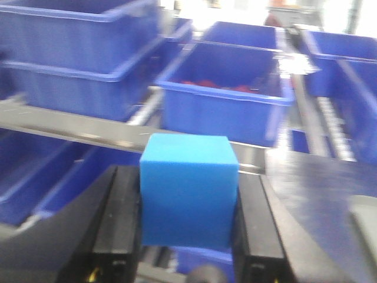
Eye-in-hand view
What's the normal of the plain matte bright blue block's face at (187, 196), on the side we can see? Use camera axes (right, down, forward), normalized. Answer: (-0.01, 0.47, -0.88)
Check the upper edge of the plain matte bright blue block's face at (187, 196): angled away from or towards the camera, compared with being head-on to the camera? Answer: Towards.
